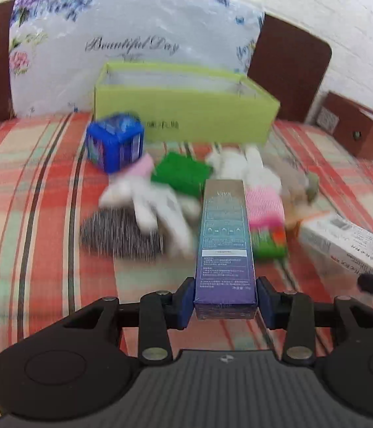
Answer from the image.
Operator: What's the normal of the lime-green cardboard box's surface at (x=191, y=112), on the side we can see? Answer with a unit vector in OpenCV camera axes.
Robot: [0.22, 0.75, -0.62]
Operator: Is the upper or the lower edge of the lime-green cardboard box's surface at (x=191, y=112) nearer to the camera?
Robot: Upper
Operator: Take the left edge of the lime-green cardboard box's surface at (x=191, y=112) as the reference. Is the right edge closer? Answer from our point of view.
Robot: No
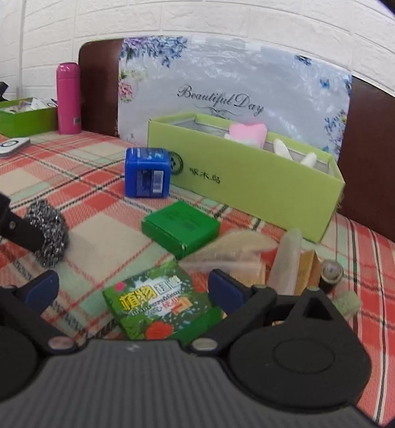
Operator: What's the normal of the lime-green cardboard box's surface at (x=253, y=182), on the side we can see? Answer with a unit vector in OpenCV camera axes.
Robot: [-0.44, 0.43, -0.79]
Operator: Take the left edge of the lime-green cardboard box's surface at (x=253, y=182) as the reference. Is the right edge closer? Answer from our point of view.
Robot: Yes
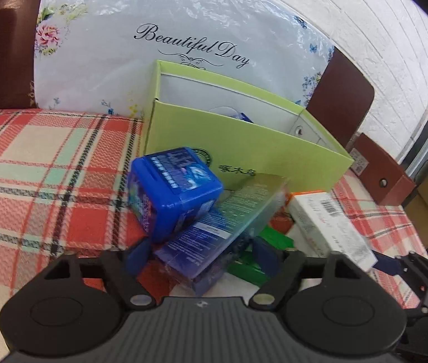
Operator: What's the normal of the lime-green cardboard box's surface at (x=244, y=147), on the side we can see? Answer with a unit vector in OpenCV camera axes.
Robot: [0.20, 0.73, -0.66]
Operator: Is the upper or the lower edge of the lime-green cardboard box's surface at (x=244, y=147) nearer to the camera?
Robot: Upper
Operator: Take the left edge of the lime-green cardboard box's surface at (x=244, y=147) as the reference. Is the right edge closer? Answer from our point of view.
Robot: No
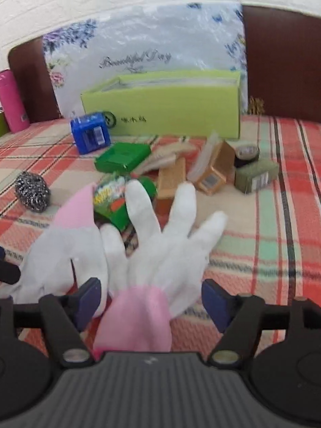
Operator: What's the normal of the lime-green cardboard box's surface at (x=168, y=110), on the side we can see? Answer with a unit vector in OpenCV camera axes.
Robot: [-0.31, 0.67, -0.68]
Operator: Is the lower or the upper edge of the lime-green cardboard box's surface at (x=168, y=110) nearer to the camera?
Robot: Upper
